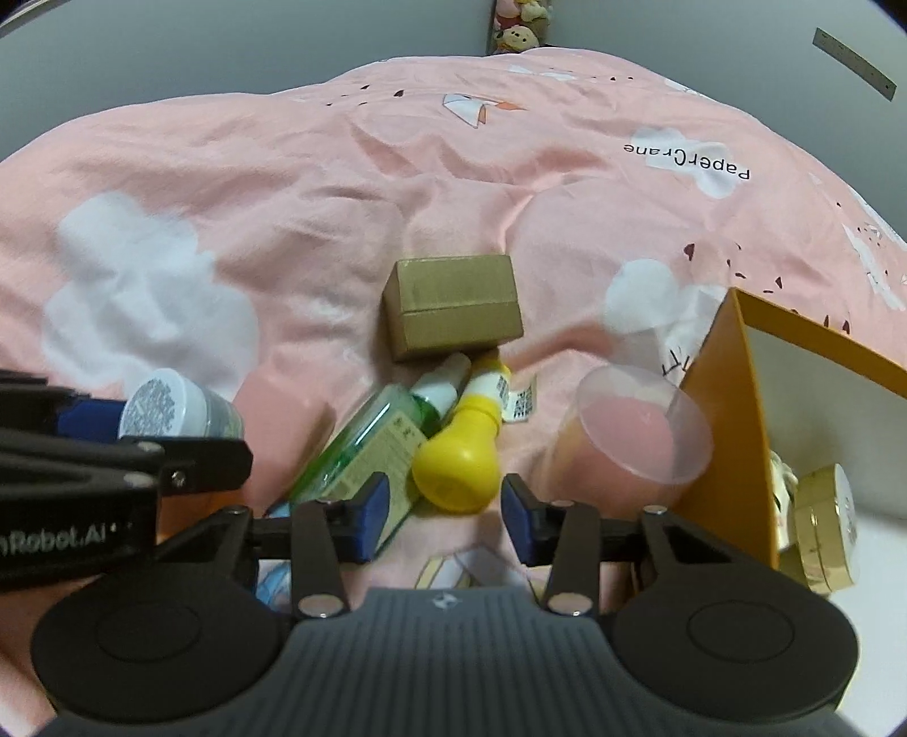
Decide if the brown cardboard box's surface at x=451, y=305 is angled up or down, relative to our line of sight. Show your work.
Normal (right, down, forward): (0.24, -0.08, -0.97)
Result: up
